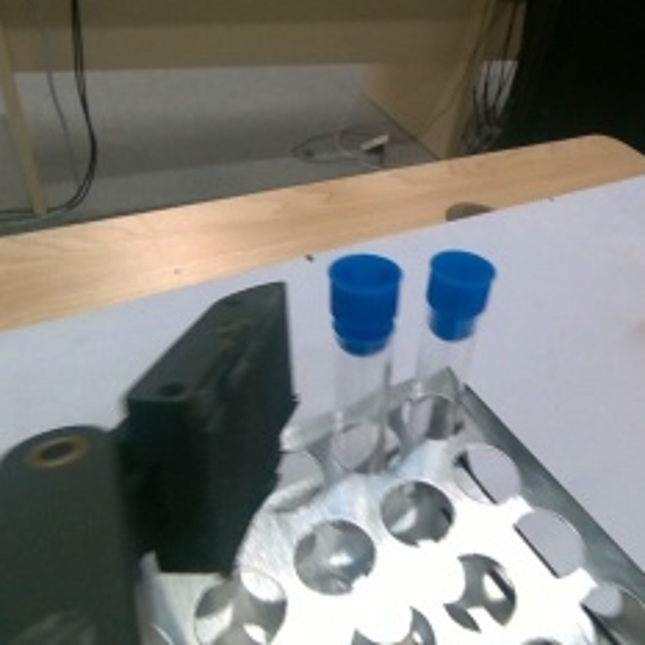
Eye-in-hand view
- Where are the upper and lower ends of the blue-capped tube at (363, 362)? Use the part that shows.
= (367, 255) and (361, 472)
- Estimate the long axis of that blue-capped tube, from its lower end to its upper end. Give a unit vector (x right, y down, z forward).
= x=-0.03, y=-0.72, z=-0.69
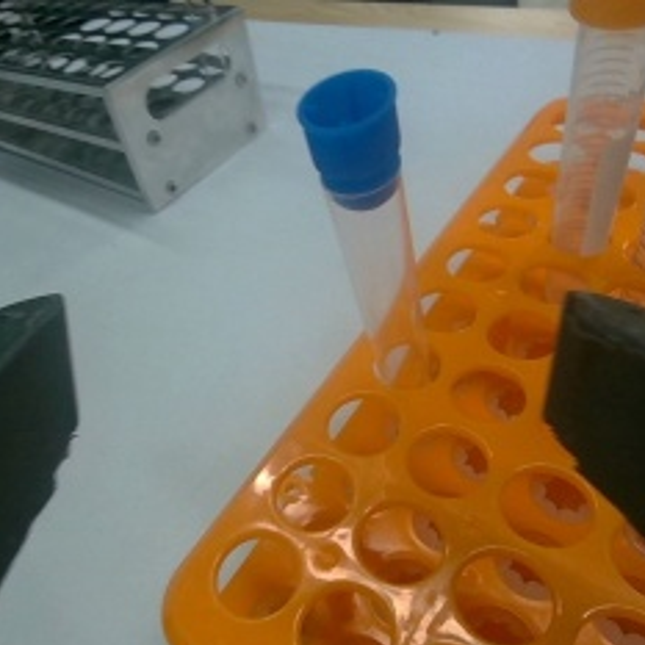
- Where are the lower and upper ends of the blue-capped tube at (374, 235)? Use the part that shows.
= (407, 387) and (337, 74)
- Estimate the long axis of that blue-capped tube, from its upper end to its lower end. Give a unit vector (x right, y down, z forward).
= x=0.21, y=0.54, z=0.81
